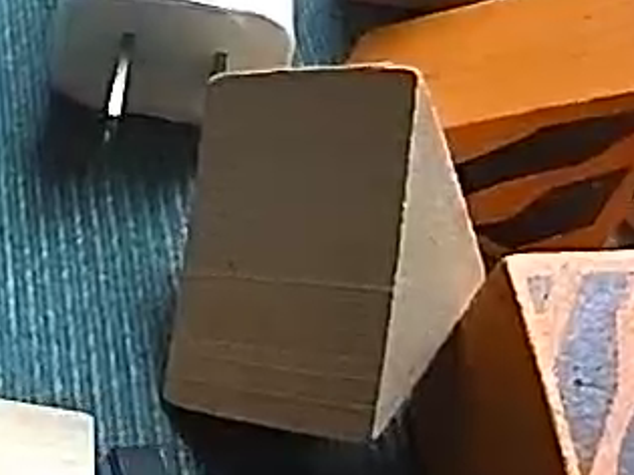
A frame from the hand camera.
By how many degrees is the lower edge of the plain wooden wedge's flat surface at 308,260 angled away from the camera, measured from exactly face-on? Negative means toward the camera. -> -5
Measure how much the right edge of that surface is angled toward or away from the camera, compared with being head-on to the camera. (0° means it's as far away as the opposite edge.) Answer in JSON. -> {"direction": "toward", "degrees": 32}
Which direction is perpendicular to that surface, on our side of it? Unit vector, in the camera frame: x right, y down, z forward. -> x=-0.53, y=-0.09, z=-0.85
